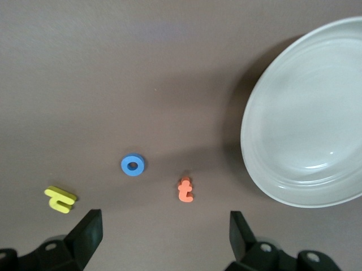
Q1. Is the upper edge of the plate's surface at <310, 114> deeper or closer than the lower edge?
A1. closer

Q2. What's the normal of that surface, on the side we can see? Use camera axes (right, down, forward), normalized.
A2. (0.07, 0.34, -0.94)

